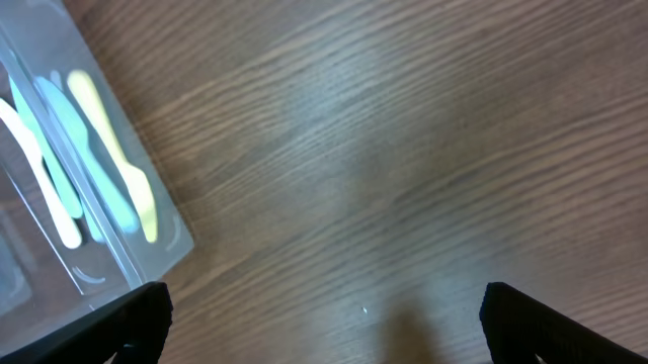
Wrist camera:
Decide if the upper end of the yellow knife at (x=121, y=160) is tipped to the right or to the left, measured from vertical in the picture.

Left

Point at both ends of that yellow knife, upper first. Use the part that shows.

(x=72, y=70) and (x=164, y=237)

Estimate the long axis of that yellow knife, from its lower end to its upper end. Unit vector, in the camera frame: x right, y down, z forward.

(-0.42, -0.90, -0.14)

